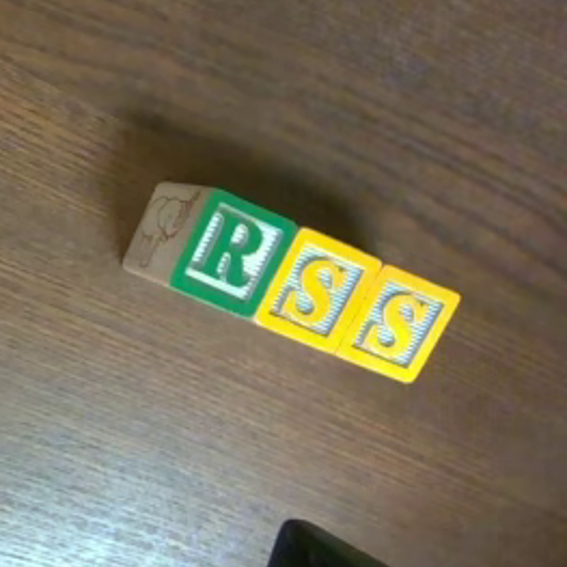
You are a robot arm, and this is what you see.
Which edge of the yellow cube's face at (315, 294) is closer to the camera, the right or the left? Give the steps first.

Normal (right, down, forward): x=0.58, y=0.20, z=-0.79
Result: the left edge

